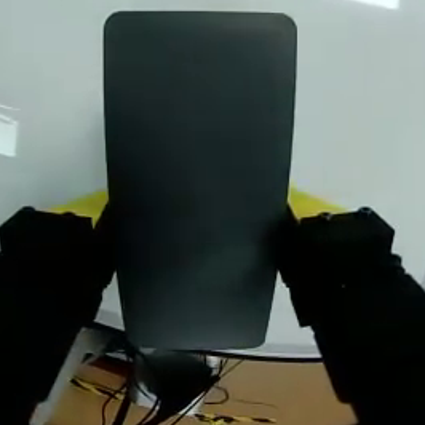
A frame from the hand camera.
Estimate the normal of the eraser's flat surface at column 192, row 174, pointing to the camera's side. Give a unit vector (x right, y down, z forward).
(0.05, 0.45, -0.89)
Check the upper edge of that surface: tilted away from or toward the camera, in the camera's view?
Toward.
